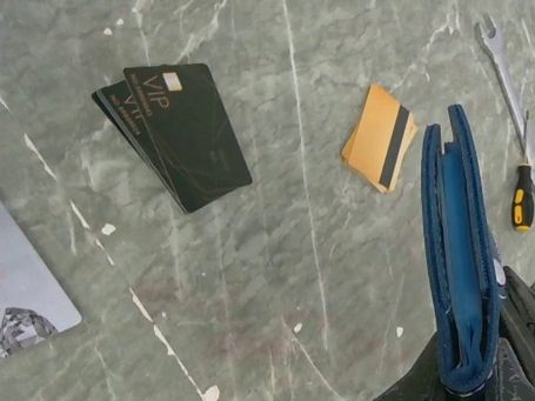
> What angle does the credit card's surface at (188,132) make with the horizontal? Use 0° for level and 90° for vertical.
1°.
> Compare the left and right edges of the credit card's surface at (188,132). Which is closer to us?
The left edge.
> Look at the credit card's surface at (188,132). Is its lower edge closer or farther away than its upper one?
Closer.
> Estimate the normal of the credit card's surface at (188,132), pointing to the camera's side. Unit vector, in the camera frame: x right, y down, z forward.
[0.49, -0.14, -0.86]
